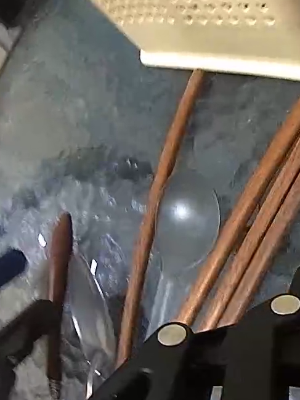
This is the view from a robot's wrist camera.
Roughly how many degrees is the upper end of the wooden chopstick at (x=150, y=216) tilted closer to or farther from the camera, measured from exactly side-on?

farther by 9°

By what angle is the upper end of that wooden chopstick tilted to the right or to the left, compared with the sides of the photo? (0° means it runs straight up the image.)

right by 14°

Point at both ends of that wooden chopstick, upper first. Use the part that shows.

(x=200, y=69) and (x=124, y=367)

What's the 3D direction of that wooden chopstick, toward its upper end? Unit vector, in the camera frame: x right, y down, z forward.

(0.30, -0.94, 0.17)

